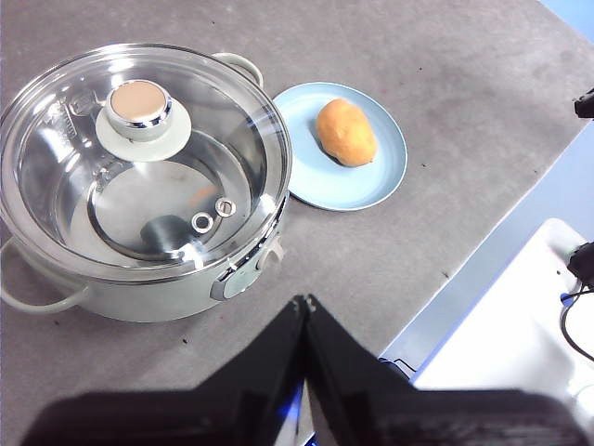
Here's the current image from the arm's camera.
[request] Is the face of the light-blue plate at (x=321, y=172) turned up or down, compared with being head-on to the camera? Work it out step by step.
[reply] Normal (right, down, forward): x=0.17, y=-0.41, z=-0.90
Result: Up
